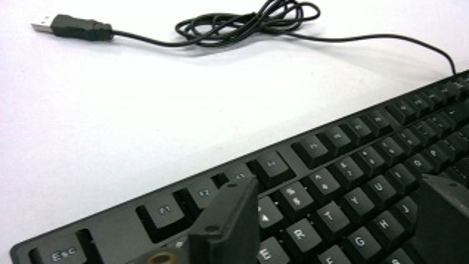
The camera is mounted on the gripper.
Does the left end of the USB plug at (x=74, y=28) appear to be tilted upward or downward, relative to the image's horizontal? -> Upward
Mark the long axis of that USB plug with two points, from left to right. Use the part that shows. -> (x=31, y=21) and (x=112, y=33)
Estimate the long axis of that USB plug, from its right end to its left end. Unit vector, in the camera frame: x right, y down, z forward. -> (-1.00, -0.06, 0.01)
